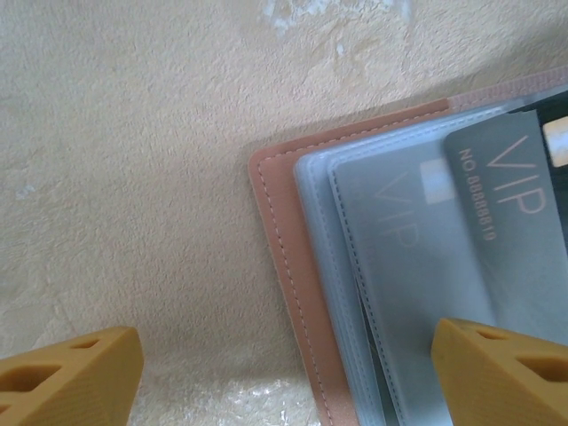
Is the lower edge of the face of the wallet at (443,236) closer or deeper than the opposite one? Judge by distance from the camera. deeper
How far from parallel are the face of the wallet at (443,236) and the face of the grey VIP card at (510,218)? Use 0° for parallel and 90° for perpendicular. 2 deg
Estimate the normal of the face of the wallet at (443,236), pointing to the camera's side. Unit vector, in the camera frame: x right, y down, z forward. [0.03, 0.07, -1.00]
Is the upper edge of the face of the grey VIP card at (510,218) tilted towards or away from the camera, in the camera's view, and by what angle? towards by 7 deg
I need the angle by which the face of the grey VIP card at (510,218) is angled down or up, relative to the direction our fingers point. up by 22 deg
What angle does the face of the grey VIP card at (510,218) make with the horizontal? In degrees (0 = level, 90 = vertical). 3 deg
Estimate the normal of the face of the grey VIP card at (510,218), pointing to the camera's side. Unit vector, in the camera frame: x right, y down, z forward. [0.00, 0.08, -1.00]
